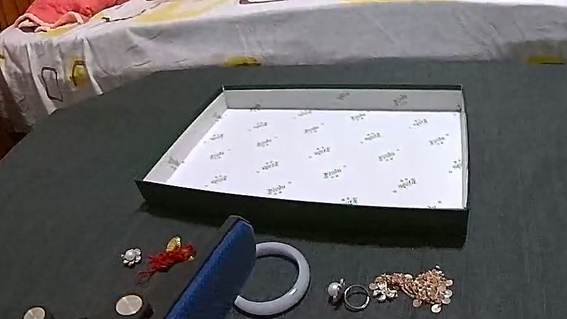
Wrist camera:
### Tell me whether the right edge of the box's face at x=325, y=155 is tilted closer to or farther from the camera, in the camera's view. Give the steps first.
Normal (right, down, forward): x=-0.22, y=-0.79, z=-0.57
Result: Closer to the camera

